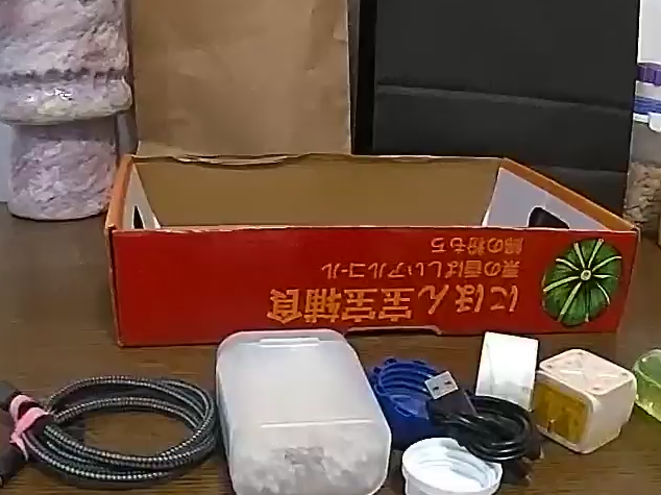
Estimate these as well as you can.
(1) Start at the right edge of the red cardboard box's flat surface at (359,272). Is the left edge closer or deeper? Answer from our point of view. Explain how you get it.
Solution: Normal (right, down, forward): [0.20, 0.34, -0.92]
Result: Closer
